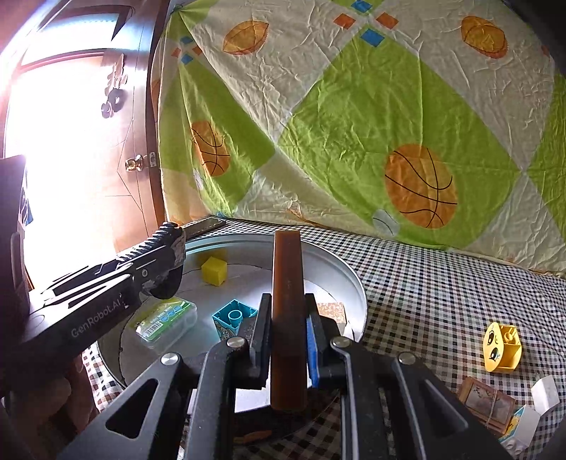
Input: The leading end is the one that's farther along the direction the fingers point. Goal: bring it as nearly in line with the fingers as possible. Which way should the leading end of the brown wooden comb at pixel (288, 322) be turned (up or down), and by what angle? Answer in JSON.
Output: {"turn": "down", "degrees": 45}
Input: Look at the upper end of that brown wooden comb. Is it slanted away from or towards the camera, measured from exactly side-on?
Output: away
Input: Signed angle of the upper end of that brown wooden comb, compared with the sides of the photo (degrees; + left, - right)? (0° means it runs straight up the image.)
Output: 1
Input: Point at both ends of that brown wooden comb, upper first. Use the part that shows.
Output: (287, 230) and (289, 412)
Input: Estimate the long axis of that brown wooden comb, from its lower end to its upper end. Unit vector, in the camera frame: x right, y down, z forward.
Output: x=0.00, y=-0.83, z=0.56
